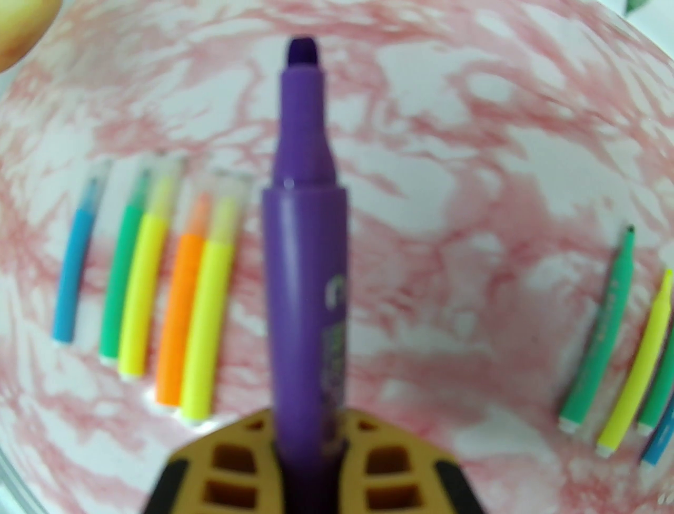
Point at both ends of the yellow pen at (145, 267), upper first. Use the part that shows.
(174, 156) and (129, 379)
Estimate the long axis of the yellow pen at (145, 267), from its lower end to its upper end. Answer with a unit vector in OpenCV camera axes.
(0.12, -0.97, 0.22)
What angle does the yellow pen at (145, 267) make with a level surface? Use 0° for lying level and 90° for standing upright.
2°
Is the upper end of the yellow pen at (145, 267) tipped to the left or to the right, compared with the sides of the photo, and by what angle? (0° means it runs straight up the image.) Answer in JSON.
{"direction": "right", "degrees": 11}
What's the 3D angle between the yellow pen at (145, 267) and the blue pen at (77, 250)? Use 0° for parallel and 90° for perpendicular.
0°
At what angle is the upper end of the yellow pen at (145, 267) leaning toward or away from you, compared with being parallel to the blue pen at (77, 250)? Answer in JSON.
{"direction": "none", "degrees": 0}
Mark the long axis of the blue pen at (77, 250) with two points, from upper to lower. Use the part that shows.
(104, 158) and (62, 343)
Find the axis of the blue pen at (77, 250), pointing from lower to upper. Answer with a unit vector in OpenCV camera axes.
(0.12, -0.97, 0.23)
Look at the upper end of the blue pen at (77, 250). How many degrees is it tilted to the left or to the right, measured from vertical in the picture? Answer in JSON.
{"direction": "right", "degrees": 13}
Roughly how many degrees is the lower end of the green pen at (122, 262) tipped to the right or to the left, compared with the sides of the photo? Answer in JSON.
{"direction": "left", "degrees": 12}
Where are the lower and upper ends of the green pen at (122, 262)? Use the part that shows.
(107, 364) and (148, 162)
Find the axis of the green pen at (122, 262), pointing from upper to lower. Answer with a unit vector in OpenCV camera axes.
(-0.12, 0.97, -0.22)
